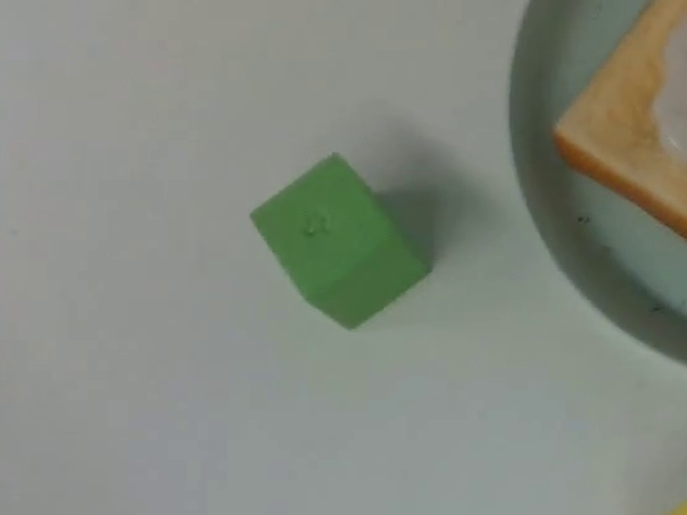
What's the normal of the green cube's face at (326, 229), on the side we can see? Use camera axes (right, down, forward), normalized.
[-0.34, -0.30, -0.89]

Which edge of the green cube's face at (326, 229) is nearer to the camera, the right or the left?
right

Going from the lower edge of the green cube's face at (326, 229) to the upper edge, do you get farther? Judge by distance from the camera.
yep

